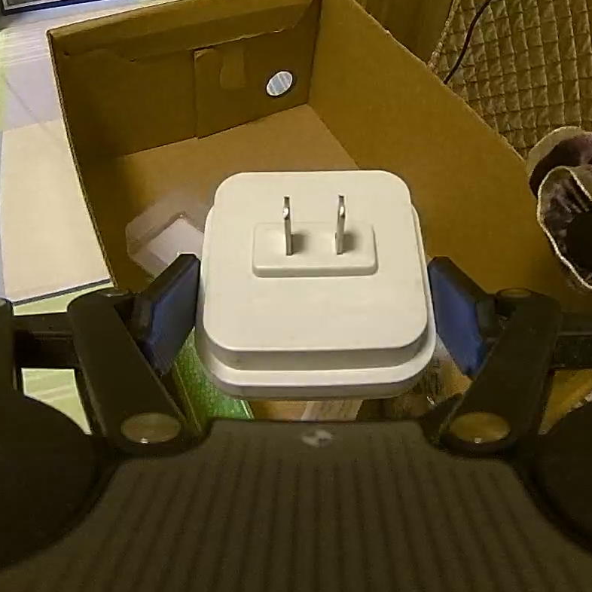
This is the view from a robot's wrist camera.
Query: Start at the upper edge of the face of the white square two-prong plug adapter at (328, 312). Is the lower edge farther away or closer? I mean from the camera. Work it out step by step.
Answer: Normal (right, down, forward): x=-0.02, y=-0.54, z=-0.84
Result: closer
